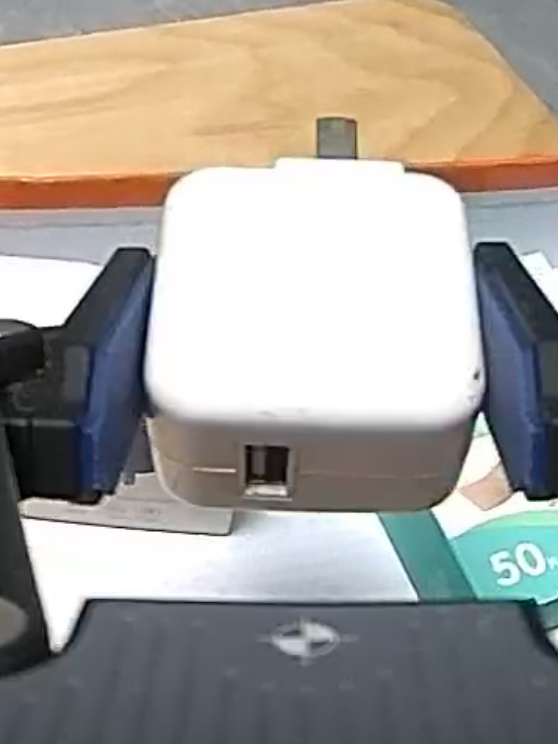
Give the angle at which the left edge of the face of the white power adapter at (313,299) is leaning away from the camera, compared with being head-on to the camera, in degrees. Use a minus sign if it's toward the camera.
0
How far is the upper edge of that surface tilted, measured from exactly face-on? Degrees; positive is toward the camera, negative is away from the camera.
-39
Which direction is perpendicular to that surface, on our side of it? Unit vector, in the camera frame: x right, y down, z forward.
(-0.03, -0.57, -0.82)
